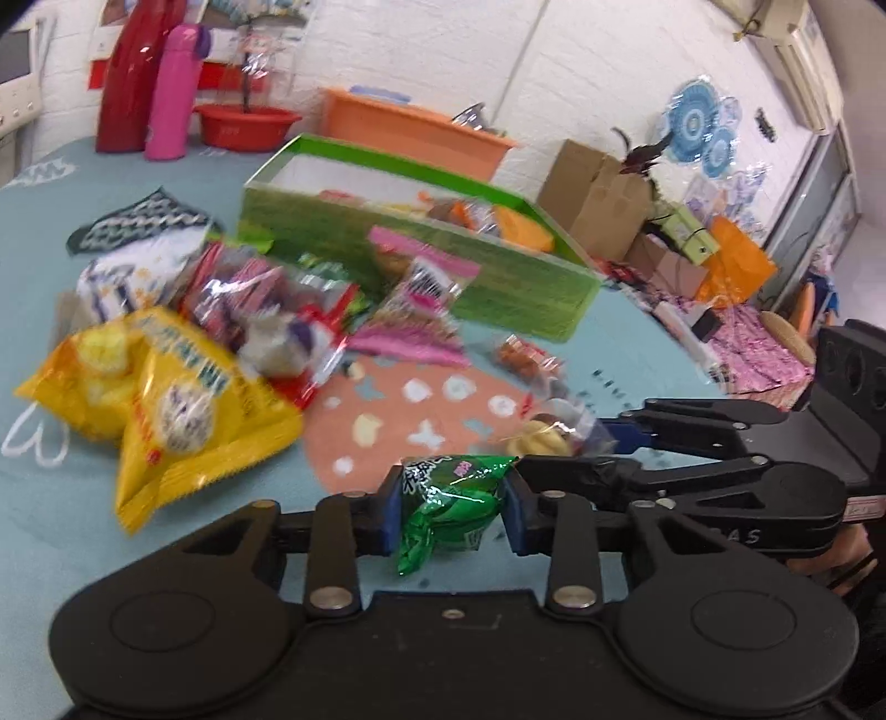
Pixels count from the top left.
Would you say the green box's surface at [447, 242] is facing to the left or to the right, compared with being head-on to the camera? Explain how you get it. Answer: Normal (right, down, forward): [0.14, 0.64, -0.75]
Result: to the right
